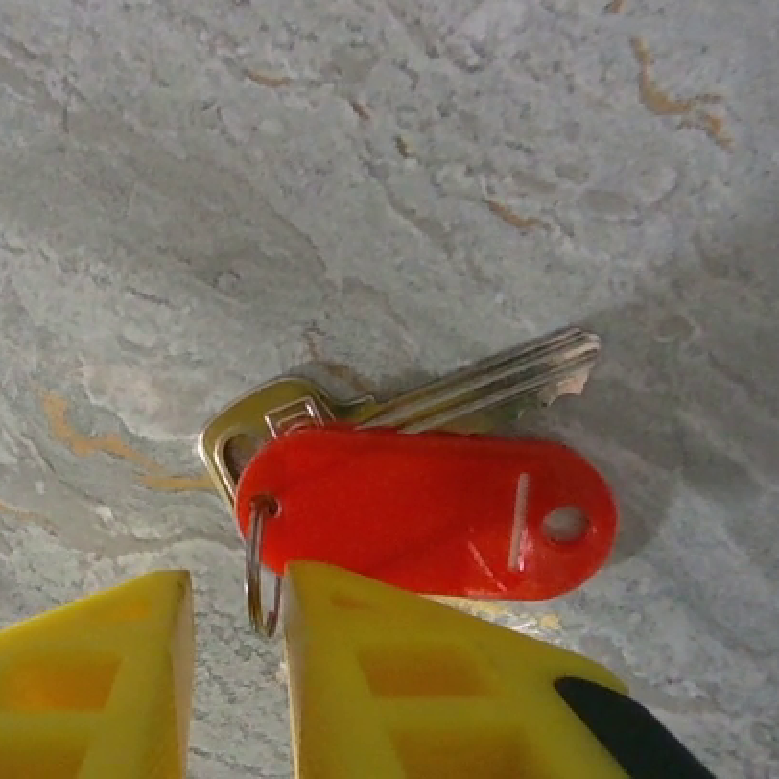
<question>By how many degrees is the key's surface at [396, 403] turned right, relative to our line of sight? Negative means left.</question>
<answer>1</answer>
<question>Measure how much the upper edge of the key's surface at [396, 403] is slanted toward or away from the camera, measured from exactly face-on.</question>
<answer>Toward the camera by 17 degrees</answer>
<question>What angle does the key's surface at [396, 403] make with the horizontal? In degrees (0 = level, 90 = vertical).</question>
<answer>1 degree</answer>
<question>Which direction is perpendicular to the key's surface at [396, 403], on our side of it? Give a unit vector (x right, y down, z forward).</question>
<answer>[0.01, 0.28, -0.96]</answer>
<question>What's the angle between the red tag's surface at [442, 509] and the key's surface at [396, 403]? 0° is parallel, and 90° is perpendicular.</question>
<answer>3 degrees</answer>
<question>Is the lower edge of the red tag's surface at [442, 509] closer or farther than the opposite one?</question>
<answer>Farther</answer>
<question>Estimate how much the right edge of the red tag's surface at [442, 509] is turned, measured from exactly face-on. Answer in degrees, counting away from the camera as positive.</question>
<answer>7</answer>
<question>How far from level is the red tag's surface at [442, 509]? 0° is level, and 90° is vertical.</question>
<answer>4 degrees</answer>
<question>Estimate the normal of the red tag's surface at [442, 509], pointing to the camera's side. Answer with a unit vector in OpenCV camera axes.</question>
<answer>[0.05, 0.24, -0.97]</answer>
